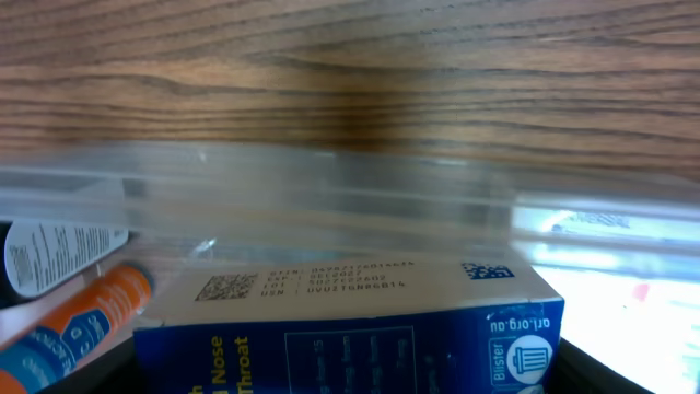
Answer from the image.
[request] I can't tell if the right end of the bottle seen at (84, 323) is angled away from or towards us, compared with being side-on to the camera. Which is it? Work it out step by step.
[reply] Ends: right (143, 269); left (3, 393)
Axis, left to right (right, down, forward): x=0.08, y=-0.36, z=0.93
Result: Away from us
